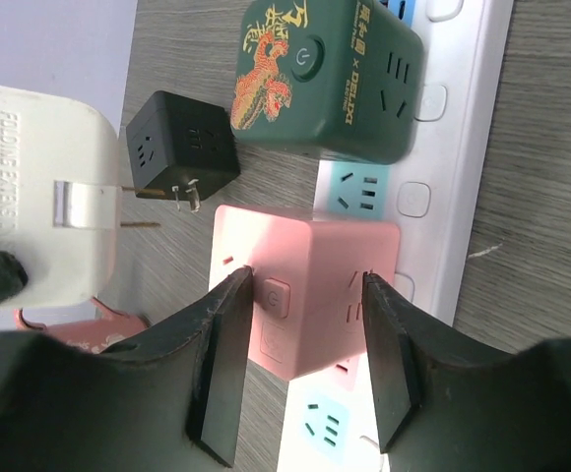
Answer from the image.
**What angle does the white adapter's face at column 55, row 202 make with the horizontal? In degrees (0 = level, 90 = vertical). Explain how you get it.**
Normal (right, down, forward): x=0.39, y=0.18, z=-0.90
Up: x=-0.72, y=0.01, z=-0.70
Result: 70°

